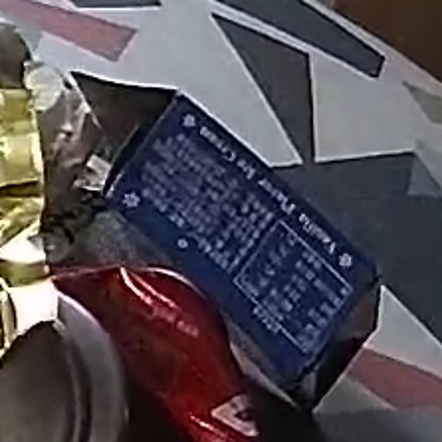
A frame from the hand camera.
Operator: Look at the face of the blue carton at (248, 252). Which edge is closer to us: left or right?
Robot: Right
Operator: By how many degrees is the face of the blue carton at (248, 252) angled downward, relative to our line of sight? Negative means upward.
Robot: -12
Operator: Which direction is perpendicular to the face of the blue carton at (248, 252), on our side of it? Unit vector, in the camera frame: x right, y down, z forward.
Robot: [-0.16, -0.23, -0.96]
